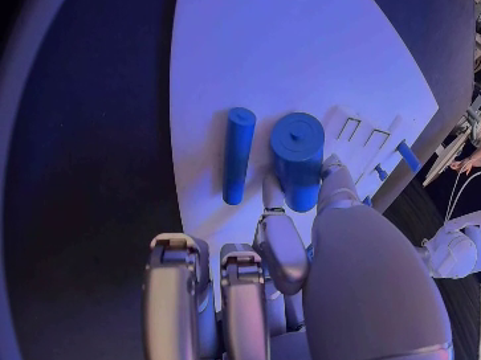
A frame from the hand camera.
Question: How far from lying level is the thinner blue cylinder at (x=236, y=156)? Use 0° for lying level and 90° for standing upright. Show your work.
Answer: Ends: upper (x=245, y=108); lower (x=231, y=204)
Axis, lower to upper (right, down, forward): x=0.13, y=-0.71, z=-0.70
Up: x=0.37, y=0.66, z=-0.65
Result: 2 deg

